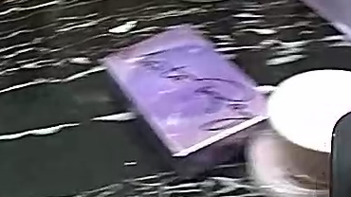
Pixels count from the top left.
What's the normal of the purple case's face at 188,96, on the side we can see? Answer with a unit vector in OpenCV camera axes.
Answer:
x=-0.14, y=-0.77, z=-0.62
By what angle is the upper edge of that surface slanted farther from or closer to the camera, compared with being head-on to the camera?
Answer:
farther by 51 deg
